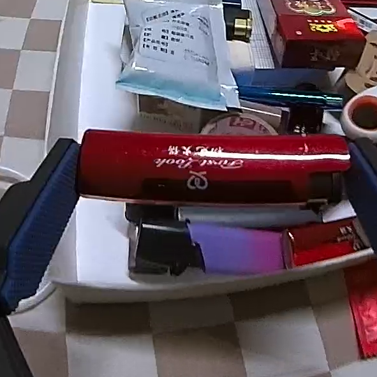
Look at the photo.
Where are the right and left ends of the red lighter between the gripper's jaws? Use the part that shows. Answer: [349, 168] and [77, 165]
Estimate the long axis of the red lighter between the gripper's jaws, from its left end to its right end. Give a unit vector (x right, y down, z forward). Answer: [1.00, 0.03, -0.06]
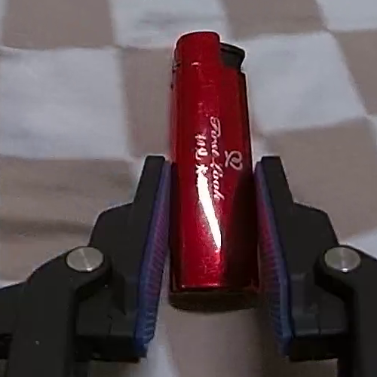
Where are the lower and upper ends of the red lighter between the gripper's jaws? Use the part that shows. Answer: [216, 303] and [205, 31]
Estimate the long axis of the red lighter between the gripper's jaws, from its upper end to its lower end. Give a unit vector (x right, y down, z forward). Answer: [0.01, 0.93, -0.37]
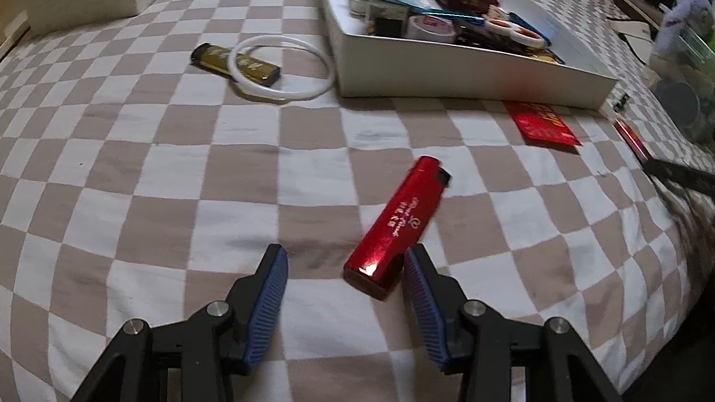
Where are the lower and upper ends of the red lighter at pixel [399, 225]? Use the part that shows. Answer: [357, 288] and [439, 160]
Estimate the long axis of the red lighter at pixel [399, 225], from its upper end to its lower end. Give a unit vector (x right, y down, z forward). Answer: [-0.53, 0.65, -0.54]
